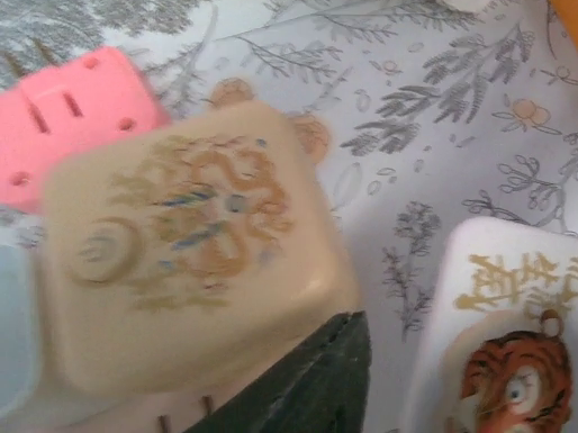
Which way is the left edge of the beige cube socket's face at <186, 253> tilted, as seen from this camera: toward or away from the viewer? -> away from the viewer
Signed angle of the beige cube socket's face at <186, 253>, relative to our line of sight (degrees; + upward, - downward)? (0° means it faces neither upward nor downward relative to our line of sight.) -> 15
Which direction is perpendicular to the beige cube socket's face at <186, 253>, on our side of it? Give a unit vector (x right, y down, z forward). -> x=-0.24, y=-0.29, z=-0.93
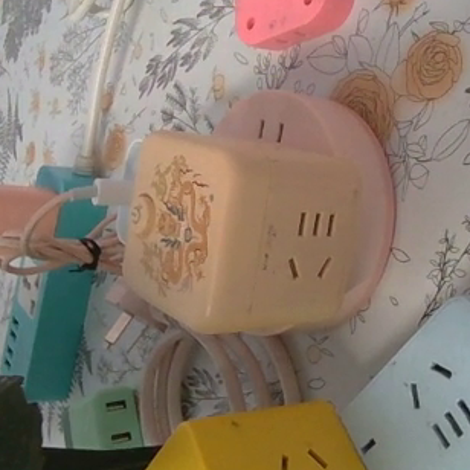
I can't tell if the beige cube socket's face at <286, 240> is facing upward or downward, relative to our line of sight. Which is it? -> downward
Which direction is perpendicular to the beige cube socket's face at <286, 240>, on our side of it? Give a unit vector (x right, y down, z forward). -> x=0.58, y=0.25, z=-0.78
